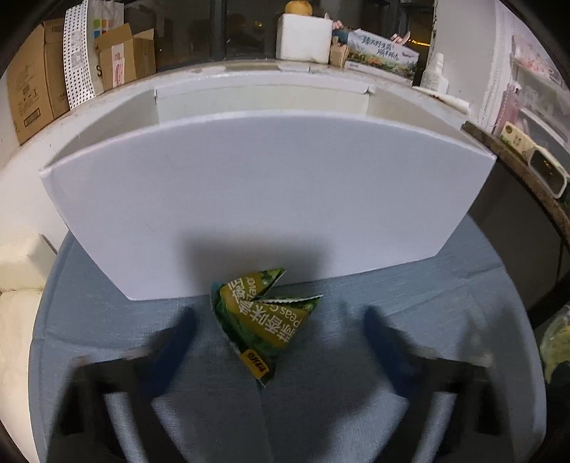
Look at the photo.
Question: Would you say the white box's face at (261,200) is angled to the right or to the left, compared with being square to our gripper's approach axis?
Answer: right

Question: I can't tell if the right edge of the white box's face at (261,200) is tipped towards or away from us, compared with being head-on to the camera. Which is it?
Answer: away

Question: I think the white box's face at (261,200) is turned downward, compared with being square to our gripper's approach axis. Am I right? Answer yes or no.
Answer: yes

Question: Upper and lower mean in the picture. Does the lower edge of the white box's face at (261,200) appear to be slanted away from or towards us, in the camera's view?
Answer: away

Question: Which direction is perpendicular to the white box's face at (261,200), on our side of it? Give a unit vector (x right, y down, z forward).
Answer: [0.19, 0.73, -0.66]

